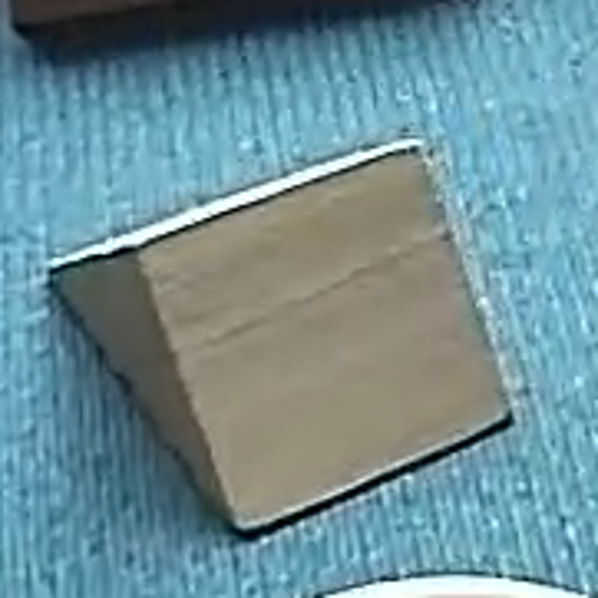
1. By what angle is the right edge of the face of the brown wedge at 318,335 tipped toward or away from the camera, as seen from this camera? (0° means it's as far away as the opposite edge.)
22 degrees away from the camera
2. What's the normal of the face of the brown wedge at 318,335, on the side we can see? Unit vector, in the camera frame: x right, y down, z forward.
x=0.37, y=-0.08, z=-0.93
